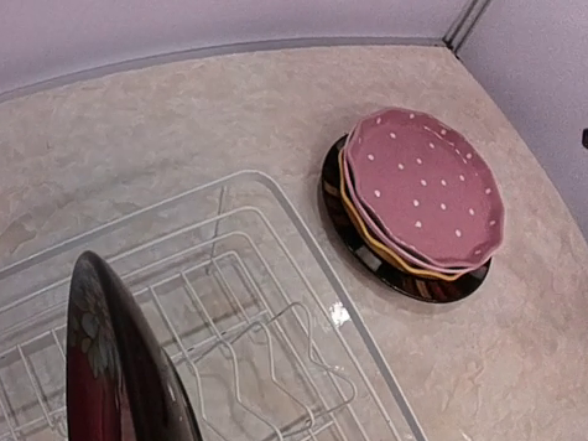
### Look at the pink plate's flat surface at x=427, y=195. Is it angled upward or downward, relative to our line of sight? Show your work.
Normal (right, down, forward): (0.28, -0.48, -0.83)
Result: Upward.

